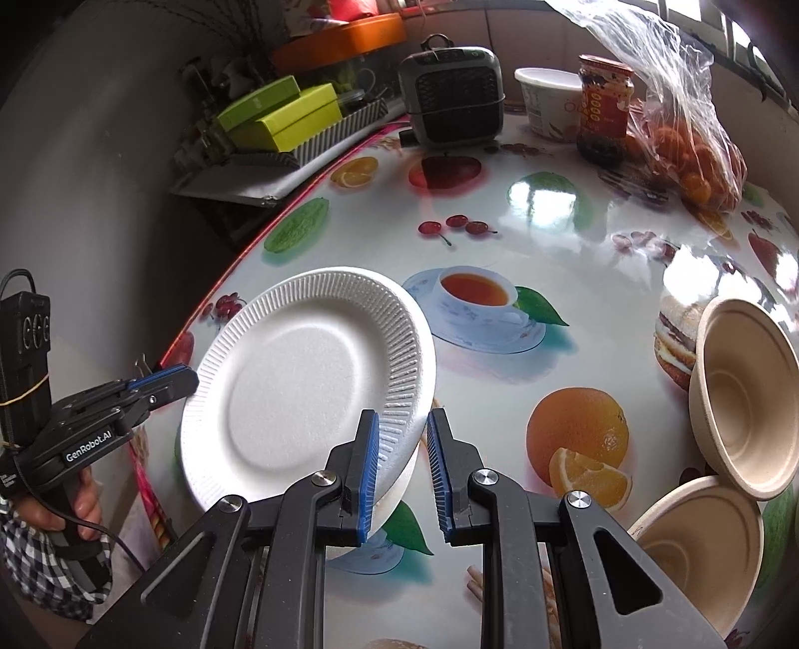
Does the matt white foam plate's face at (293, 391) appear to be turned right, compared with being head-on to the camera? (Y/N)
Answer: N
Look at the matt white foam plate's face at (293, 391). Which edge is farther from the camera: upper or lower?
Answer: Upper.
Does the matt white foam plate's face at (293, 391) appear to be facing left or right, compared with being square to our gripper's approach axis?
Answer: Left.
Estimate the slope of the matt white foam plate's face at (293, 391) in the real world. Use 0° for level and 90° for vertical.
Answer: 4°.
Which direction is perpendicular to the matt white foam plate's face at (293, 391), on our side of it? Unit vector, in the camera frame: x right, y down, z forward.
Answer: (-0.24, -0.47, -0.85)
